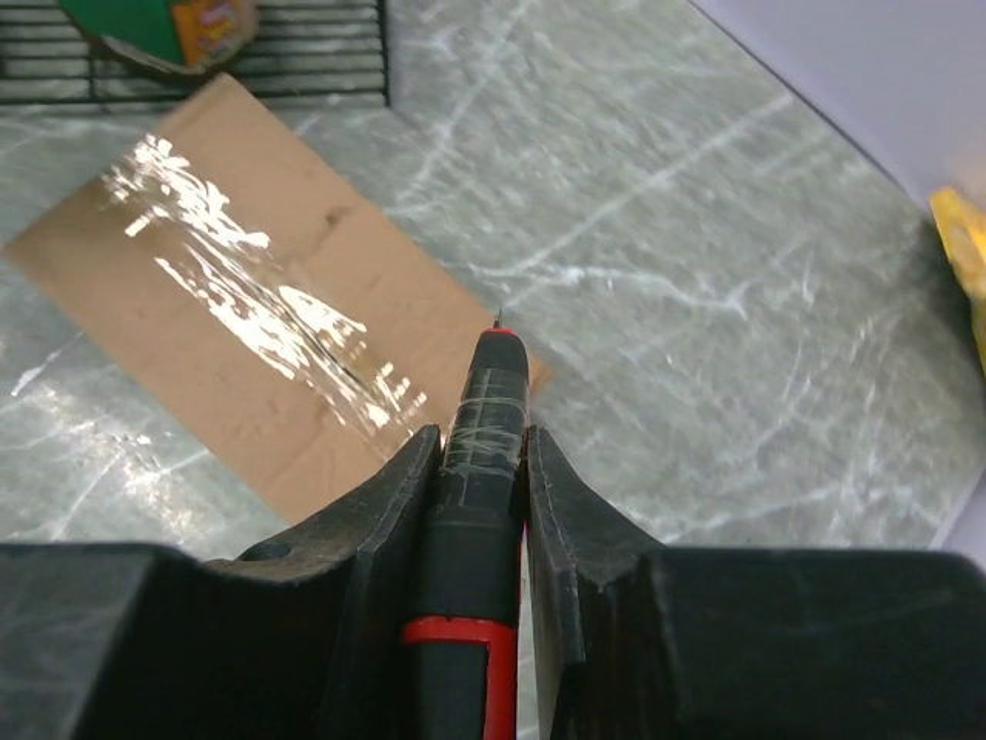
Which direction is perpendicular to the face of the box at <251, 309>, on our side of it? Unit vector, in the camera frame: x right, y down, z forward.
x=0.14, y=-0.15, z=-0.98

